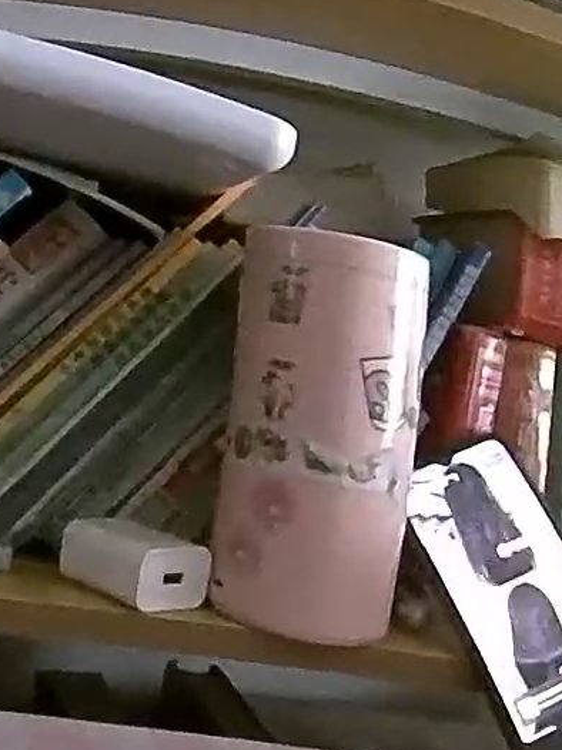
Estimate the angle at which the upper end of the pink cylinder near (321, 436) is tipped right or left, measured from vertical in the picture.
right by 5°

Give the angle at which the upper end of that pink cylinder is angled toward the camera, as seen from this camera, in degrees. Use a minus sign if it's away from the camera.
4

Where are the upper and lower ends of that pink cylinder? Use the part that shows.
(329, 230) and (297, 640)

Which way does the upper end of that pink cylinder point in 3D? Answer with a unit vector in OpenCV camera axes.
[0.09, -1.00, -0.02]

